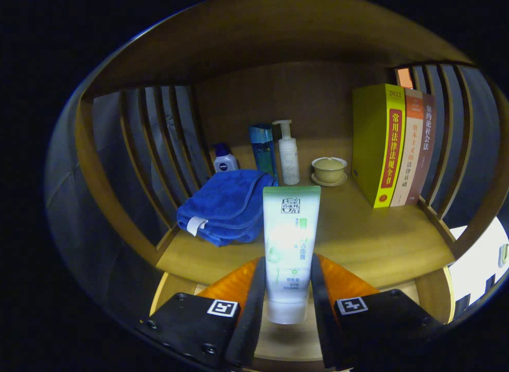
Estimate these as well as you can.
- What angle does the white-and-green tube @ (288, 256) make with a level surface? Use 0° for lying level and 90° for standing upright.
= 50°
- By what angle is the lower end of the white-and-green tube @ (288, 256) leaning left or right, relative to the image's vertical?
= Left by 3°
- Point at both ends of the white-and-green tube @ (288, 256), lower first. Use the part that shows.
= (284, 324) and (292, 185)
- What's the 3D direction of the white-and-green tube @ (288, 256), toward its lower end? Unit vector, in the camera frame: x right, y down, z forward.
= (-0.06, 0.99, -0.11)
